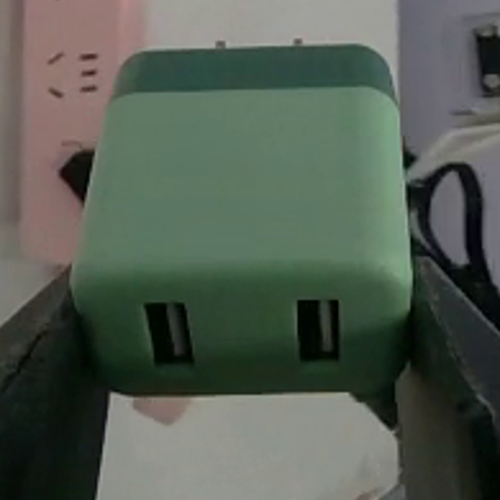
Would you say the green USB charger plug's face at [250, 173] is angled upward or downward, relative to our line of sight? Up
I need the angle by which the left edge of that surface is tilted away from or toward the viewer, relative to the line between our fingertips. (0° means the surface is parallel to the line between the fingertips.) 3 deg away
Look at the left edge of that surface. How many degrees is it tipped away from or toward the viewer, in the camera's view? 6 deg away
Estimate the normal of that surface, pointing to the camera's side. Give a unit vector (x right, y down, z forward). x=-0.08, y=-0.66, z=-0.75
